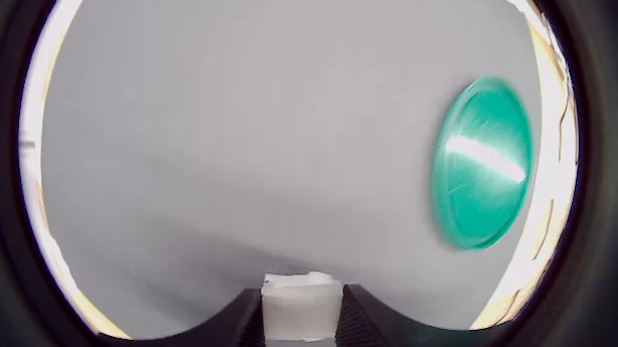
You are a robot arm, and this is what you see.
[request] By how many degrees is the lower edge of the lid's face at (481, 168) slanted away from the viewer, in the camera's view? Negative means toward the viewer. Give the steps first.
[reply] Normal (right, down, forward): x=0.03, y=0.11, z=-0.99
Result: 7
